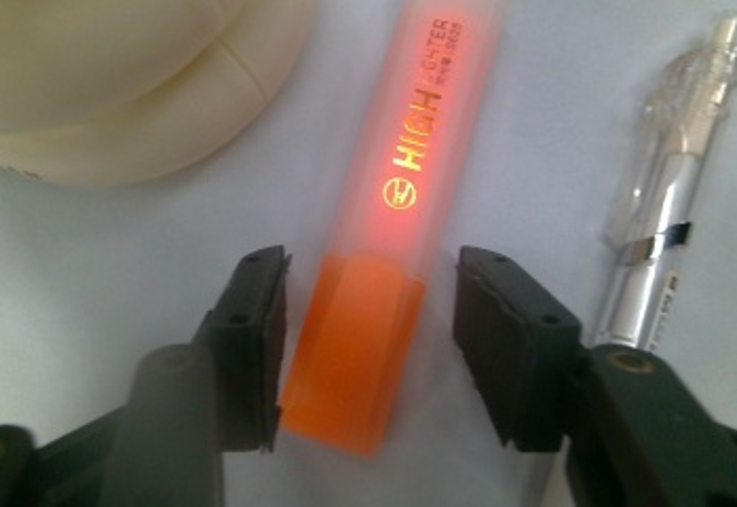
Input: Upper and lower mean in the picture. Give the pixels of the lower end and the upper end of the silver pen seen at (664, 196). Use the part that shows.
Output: (624, 351) and (712, 15)
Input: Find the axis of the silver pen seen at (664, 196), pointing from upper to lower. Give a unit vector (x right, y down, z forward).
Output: [-0.31, 0.94, -0.13]
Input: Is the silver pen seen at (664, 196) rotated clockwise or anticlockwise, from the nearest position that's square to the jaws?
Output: clockwise
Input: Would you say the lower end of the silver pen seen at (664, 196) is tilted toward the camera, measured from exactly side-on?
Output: yep
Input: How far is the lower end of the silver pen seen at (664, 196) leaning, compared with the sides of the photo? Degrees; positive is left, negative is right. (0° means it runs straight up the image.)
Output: 15
